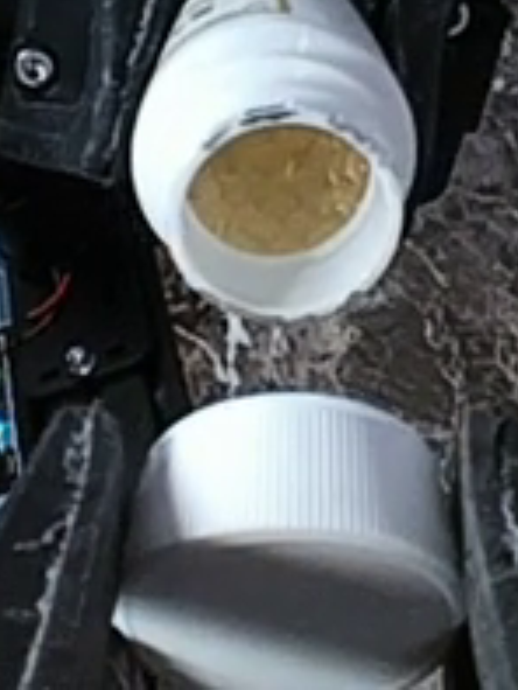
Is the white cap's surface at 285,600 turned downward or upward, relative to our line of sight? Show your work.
Normal (right, down, forward): (-0.07, 0.57, -0.82)
Result: Down.
